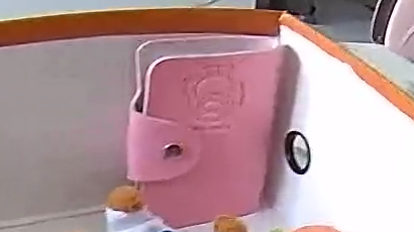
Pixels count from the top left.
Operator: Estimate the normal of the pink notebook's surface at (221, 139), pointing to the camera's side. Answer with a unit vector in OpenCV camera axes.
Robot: x=0.51, y=0.43, z=-0.75
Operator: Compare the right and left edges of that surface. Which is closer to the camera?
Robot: the left edge
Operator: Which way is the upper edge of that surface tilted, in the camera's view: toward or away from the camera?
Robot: toward the camera
